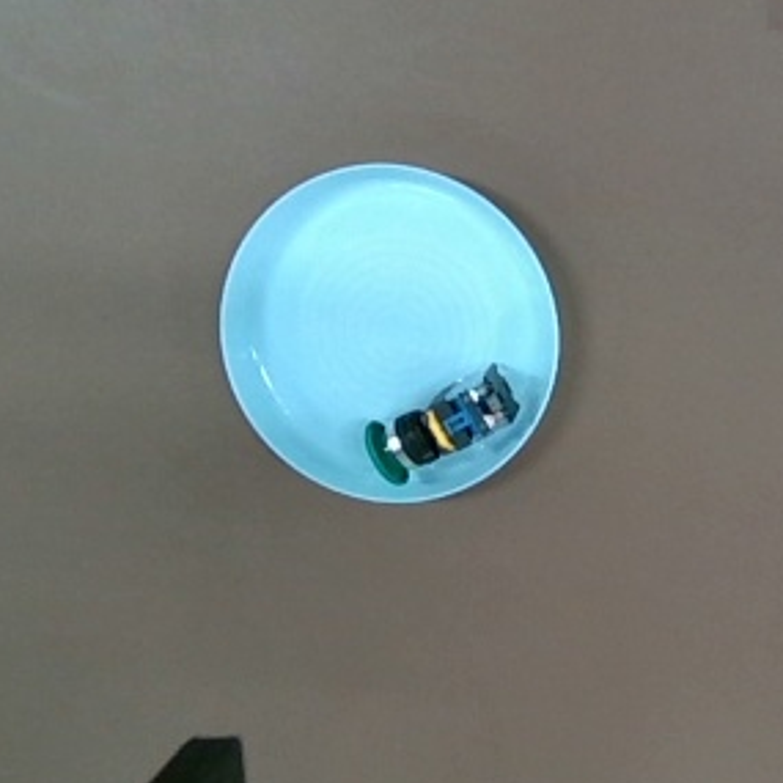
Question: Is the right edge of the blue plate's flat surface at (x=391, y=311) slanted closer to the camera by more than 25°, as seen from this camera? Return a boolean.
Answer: false

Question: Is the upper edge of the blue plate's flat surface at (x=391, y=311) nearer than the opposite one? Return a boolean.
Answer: true

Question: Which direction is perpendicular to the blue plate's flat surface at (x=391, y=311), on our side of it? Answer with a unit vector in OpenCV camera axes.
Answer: x=-0.26, y=0.21, z=-0.94

